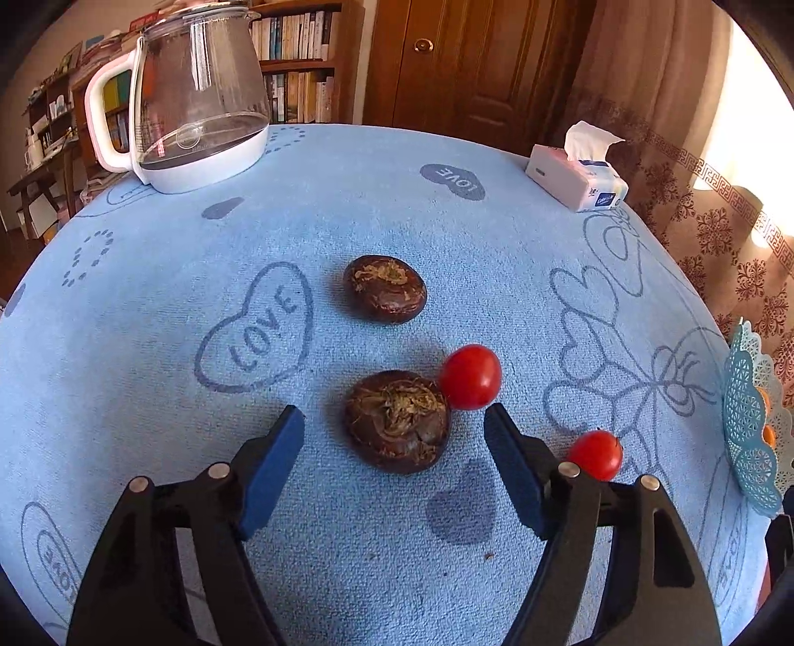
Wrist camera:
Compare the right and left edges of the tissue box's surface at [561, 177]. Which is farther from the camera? left
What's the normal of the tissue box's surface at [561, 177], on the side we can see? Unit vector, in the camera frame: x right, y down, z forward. (-0.88, 0.25, -0.40)
